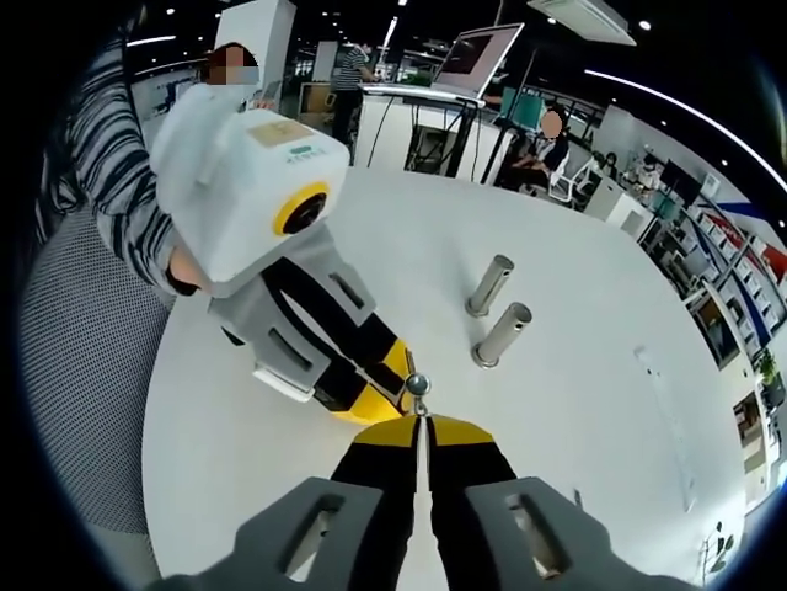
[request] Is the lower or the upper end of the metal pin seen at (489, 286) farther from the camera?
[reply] Lower
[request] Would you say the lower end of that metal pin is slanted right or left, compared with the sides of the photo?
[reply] Left
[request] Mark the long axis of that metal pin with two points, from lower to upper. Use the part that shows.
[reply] (472, 315) and (506, 257)
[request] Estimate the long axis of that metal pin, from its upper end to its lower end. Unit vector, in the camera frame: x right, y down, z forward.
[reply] x=-0.17, y=0.68, z=0.72
